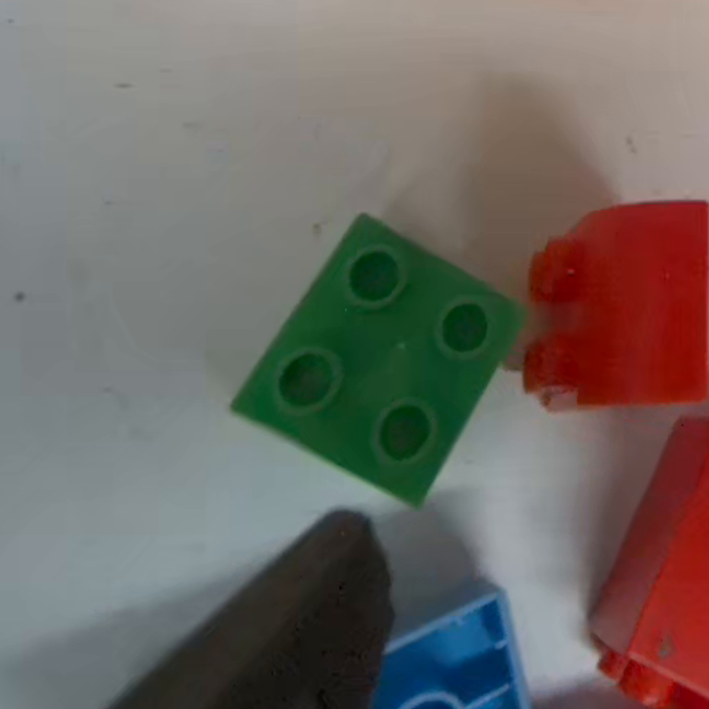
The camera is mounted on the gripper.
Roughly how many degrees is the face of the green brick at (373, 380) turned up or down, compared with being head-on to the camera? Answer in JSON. {"direction": "up", "degrees": 1}
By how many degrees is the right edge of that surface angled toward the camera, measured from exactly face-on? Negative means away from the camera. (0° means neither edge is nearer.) -2
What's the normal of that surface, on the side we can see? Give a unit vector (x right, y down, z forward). x=0.02, y=-0.04, z=-1.00
